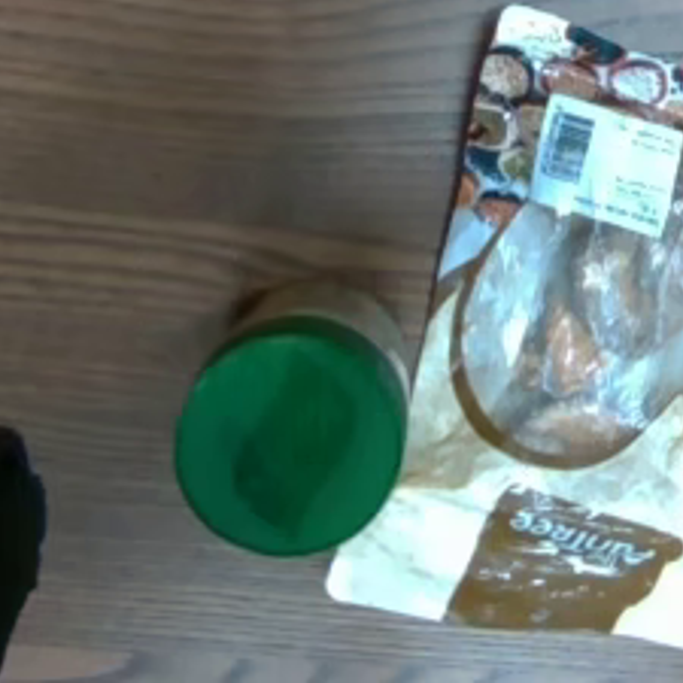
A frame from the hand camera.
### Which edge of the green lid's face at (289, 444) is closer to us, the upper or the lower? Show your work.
Normal (right, down, forward): [-0.07, 0.23, -0.97]
Result: The upper edge.

